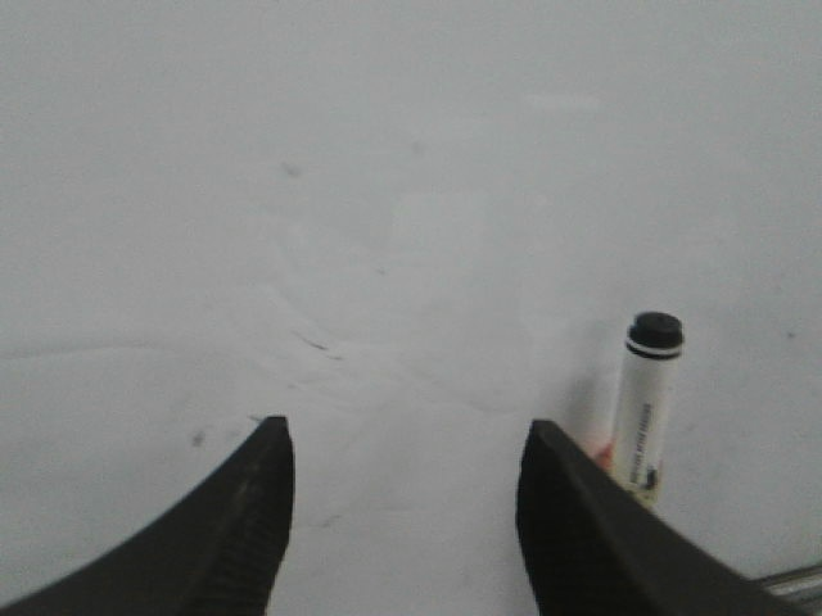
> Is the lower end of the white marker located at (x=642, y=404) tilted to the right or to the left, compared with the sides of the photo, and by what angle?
left by 7°
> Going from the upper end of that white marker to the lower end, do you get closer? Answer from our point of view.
no
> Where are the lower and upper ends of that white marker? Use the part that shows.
(x=631, y=501) and (x=654, y=311)
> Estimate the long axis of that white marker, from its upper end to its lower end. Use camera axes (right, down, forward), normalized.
[0.06, 0.88, 0.48]
